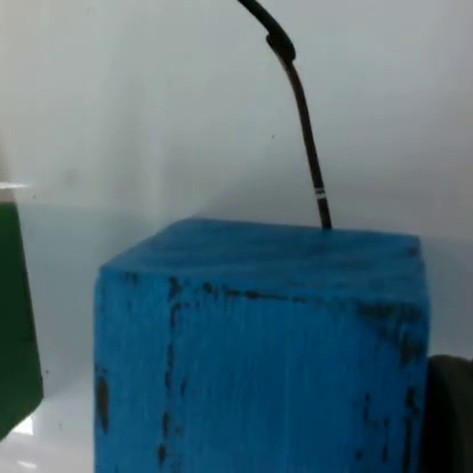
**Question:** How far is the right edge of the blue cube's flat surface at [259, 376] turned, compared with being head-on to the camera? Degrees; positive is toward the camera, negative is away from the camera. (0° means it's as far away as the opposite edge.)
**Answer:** 13

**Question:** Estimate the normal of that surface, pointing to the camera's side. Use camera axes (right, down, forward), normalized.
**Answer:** (-0.25, 0.06, -0.97)

